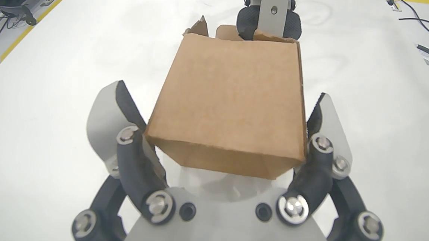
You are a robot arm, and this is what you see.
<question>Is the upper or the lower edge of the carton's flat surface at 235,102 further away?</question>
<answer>Upper</answer>
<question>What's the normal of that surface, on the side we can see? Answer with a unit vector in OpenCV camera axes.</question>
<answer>[-0.07, -0.38, -0.92]</answer>
